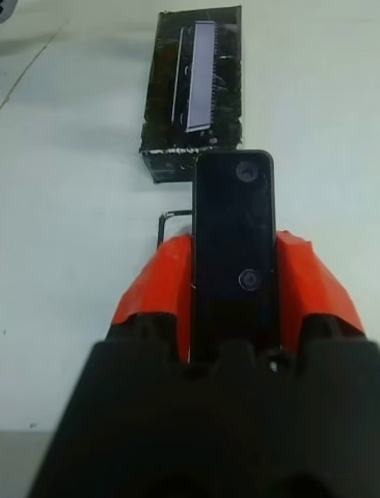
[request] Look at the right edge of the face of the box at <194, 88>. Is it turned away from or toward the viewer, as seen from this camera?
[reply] toward
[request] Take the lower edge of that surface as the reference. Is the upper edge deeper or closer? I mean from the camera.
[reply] deeper
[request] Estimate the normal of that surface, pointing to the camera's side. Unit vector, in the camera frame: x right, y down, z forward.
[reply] [-0.21, -0.42, -0.88]
